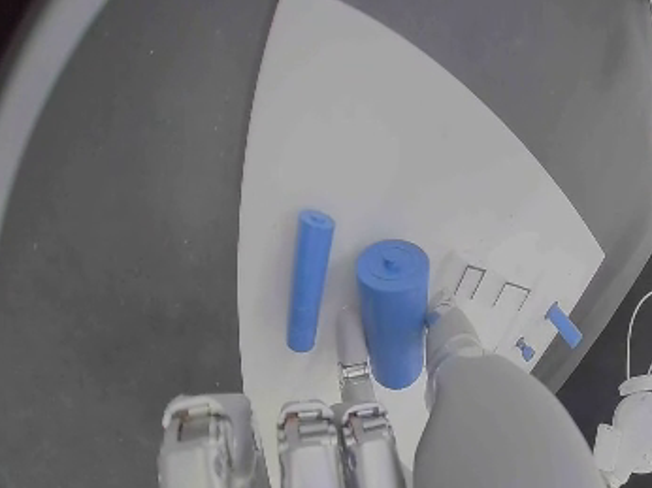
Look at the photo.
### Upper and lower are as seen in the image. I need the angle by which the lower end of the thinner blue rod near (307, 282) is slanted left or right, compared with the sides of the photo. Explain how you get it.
Ends: lower (300, 351); upper (318, 211)
Result: 7 degrees left

